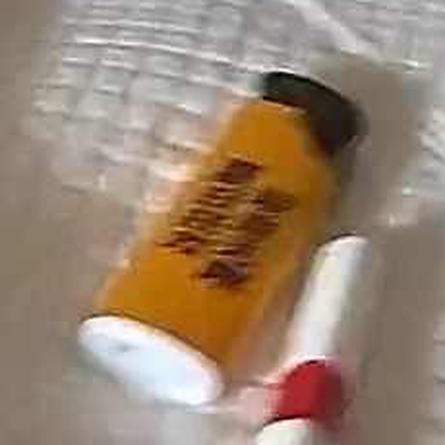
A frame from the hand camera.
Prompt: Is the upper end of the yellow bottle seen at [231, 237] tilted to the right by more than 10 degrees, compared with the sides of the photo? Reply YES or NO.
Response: YES

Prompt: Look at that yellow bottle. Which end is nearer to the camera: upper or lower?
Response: Lower

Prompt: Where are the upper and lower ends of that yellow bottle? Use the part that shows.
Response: [326, 83] and [136, 391]

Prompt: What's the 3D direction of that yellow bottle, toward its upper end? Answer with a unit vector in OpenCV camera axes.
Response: x=0.38, y=-0.60, z=0.70

